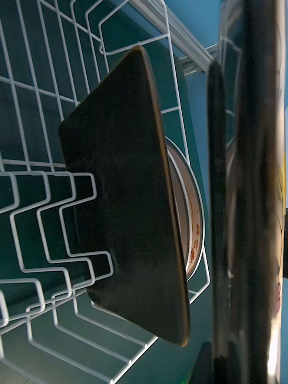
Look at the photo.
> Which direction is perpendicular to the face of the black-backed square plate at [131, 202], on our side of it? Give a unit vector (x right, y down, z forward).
[-0.87, 0.12, -0.48]
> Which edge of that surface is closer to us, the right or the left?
Right
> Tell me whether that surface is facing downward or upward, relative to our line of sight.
Down
